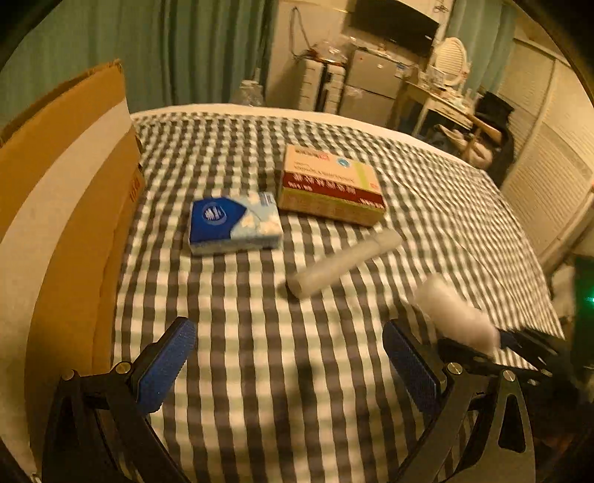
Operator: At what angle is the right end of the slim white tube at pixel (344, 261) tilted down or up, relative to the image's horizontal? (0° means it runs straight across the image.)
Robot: 30 degrees up
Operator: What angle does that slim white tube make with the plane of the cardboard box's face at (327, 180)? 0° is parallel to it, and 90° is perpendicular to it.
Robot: 0 degrees
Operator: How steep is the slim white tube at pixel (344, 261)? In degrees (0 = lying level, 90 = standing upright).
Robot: 1 degree
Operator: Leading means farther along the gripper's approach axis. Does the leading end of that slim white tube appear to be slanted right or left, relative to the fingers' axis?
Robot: right
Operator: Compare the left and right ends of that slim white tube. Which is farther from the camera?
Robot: right
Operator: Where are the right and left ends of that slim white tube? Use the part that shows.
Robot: (397, 230) and (290, 291)
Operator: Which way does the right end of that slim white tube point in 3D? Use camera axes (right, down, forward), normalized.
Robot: (0.81, -0.35, 0.47)
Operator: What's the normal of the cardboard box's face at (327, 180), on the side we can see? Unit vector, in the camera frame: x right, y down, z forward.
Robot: (0.25, -0.52, -0.82)
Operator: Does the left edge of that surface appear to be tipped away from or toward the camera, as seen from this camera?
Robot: toward
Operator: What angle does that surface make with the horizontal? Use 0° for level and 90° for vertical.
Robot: 7 degrees
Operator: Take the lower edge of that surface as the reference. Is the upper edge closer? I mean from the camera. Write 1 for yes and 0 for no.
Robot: 0
